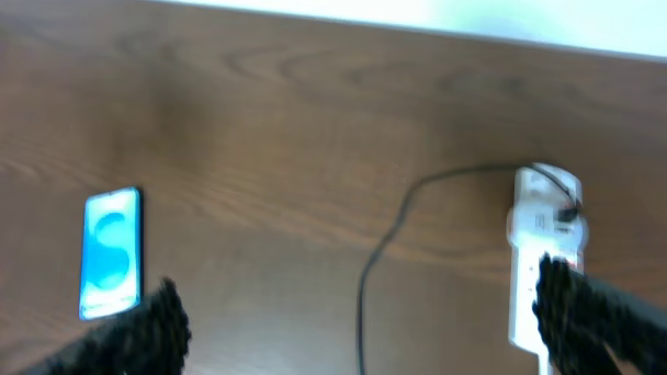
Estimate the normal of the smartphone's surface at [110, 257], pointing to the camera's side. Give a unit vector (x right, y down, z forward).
(-0.15, -0.31, -0.94)
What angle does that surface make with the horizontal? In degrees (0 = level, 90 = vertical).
2°
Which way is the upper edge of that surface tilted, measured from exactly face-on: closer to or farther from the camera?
farther
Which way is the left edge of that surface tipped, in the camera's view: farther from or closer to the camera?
farther
